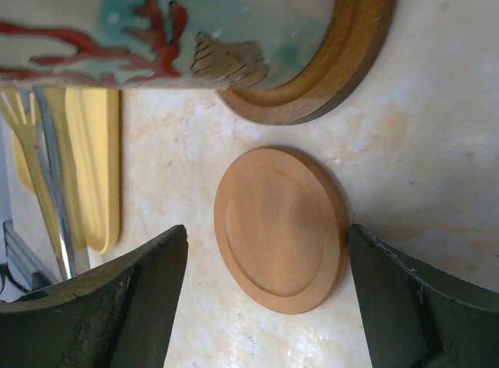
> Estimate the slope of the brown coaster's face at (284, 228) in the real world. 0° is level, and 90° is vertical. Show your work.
Normal (right, down, forward): [-0.69, 0.12, -0.71]
Up: [-0.70, 0.12, -0.70]
Result: 1 deg
